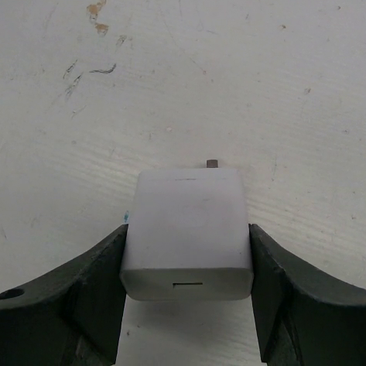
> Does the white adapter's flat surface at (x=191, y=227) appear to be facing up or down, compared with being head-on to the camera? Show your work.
Normal (right, down, forward): x=-0.06, y=-0.65, z=-0.76
Result: Up
